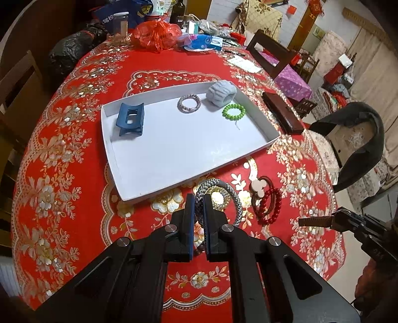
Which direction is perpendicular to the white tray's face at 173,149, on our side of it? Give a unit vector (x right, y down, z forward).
(0.20, -0.47, -0.86)

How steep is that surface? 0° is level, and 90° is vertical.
0 degrees

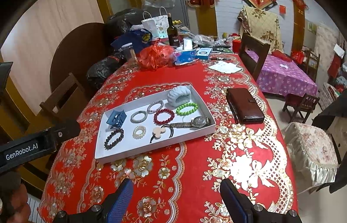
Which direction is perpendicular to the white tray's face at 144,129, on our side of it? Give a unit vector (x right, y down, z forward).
(-0.18, -0.75, -0.64)

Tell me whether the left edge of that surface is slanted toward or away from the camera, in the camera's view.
away from the camera

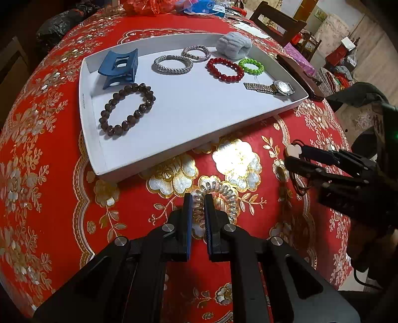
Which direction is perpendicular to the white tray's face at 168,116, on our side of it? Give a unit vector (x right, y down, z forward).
(0.20, -0.37, -0.91)

